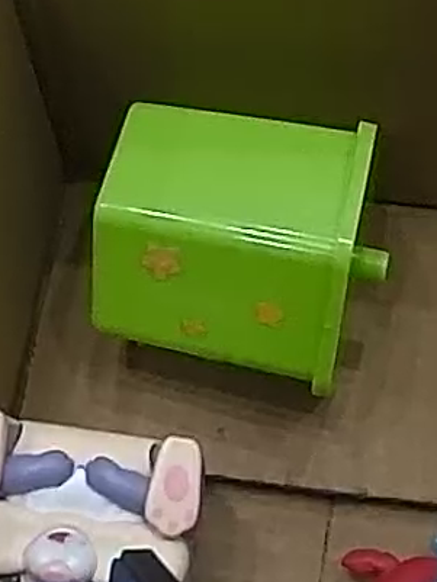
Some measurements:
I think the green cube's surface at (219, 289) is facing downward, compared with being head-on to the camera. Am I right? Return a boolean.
true
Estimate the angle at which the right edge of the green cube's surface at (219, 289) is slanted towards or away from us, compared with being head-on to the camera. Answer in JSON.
{"direction": "towards", "degrees": 19}
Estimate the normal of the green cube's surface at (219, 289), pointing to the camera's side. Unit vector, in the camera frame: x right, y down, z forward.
(-0.28, 0.53, -0.80)
